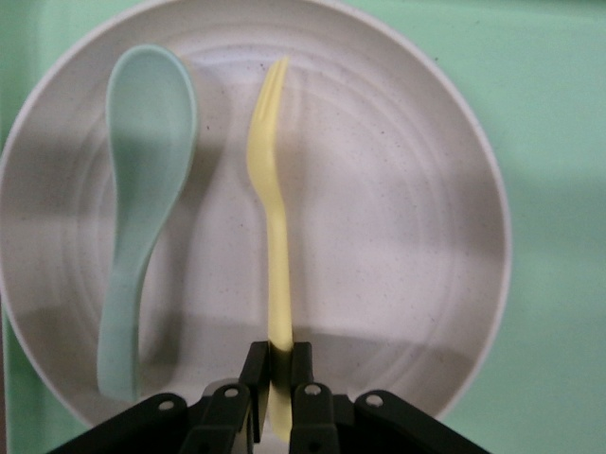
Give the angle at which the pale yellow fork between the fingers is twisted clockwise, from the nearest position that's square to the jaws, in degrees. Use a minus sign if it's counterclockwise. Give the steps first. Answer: Ends: upper (260,57); lower (288,440)
Axis, lower to upper (right, down, forward): x=-0.07, y=-1.00, z=-0.07
Fingers: x=0.00, y=-0.11, z=0.99
Result: -3
